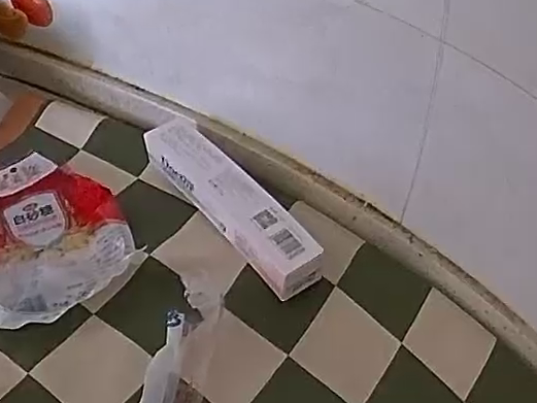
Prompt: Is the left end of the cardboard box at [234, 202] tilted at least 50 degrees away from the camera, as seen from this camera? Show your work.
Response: Ends: left [150, 126]; right [312, 285]
Axis, right to left (right, down, forward): (-0.65, -0.58, 0.49)
Result: No.

